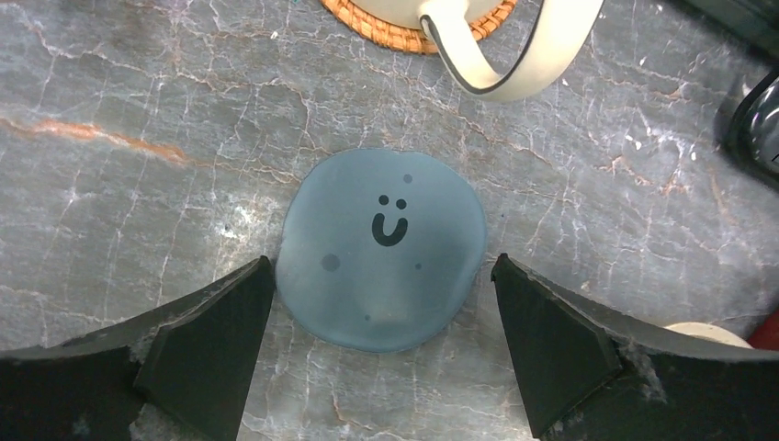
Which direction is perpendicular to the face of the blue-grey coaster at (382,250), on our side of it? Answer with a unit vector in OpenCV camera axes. [0.16, -0.11, -0.98]
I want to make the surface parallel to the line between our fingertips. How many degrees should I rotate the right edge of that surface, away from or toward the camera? Turn it 9 deg toward the camera
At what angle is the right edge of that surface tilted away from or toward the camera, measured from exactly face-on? 8 deg away from the camera
